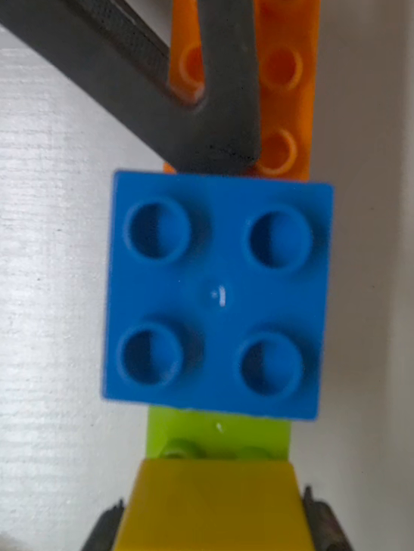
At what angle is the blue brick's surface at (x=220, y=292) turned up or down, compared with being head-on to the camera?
4 degrees down
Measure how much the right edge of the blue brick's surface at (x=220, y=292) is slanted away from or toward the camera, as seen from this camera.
2 degrees toward
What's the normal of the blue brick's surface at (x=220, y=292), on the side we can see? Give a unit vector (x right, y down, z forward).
[-0.07, 0.03, -1.00]
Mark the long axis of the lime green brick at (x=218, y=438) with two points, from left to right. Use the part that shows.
(x=146, y=435) and (x=291, y=441)
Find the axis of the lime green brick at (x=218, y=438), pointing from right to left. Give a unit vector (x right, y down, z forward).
[-1.00, -0.04, -0.03]
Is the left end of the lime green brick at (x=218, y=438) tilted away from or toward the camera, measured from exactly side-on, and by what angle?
3 degrees toward
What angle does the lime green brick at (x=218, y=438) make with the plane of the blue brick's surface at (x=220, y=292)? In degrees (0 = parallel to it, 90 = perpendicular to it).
5 degrees
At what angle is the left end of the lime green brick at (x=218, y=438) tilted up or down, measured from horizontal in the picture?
2 degrees up
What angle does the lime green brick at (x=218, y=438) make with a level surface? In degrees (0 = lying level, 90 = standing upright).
4 degrees
